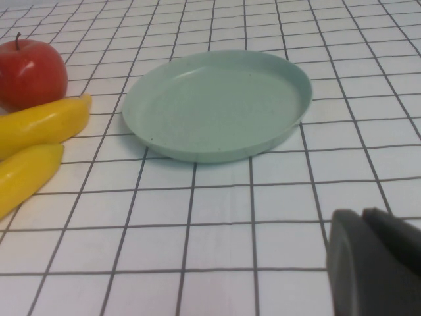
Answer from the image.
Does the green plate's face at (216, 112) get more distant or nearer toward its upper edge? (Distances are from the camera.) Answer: More distant.
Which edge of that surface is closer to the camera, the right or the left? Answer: Right.
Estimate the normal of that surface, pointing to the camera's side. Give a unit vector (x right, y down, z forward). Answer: (-0.10, -0.77, -0.64)
